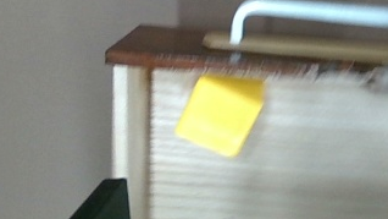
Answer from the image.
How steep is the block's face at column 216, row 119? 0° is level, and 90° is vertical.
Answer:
1 degree
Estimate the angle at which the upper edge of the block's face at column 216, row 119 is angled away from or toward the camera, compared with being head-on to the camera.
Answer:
toward the camera by 29 degrees
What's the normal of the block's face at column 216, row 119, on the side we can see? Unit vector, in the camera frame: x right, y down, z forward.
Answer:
[-0.20, 0.46, -0.87]
